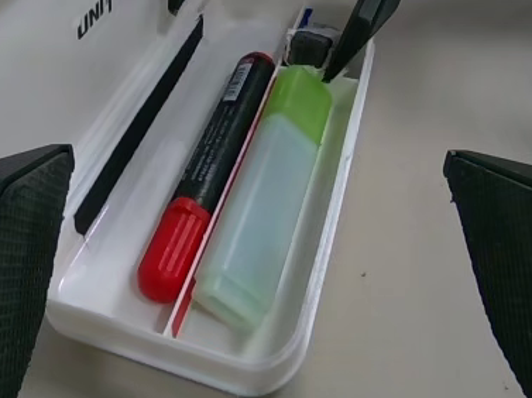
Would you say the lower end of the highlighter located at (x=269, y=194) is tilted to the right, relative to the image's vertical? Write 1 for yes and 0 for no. 0
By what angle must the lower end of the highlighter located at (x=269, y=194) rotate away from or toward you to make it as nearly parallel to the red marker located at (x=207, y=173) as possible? Turn it 2° toward me.
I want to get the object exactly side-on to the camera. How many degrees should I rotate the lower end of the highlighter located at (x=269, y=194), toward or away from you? Turn it 36° away from me.
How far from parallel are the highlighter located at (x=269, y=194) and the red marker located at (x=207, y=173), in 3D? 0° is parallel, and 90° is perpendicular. 2°.
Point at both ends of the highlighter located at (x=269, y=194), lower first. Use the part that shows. (x=224, y=326) and (x=311, y=66)
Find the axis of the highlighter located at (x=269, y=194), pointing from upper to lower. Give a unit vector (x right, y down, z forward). x=-0.27, y=0.79, z=-0.55
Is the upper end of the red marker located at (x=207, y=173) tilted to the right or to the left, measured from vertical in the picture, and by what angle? 25° to the right.
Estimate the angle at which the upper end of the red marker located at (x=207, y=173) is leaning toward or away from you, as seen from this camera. 38° away from me.
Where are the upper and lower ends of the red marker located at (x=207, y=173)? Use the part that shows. (x=263, y=53) and (x=149, y=299)
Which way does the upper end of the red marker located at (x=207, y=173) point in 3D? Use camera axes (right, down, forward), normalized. x=0.28, y=-0.77, z=0.58
